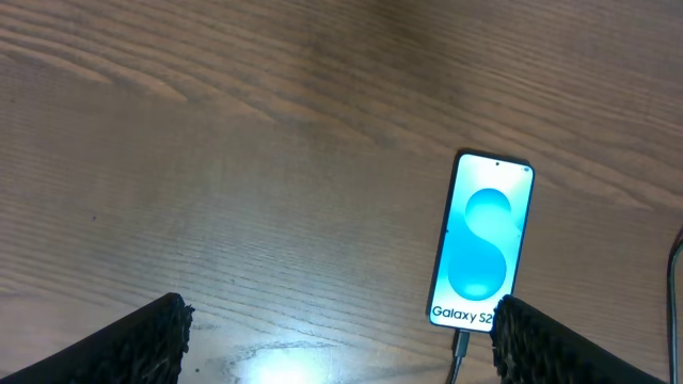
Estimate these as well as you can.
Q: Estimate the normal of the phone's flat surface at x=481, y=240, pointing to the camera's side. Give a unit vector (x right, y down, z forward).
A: (0.07, 0.02, -1.00)
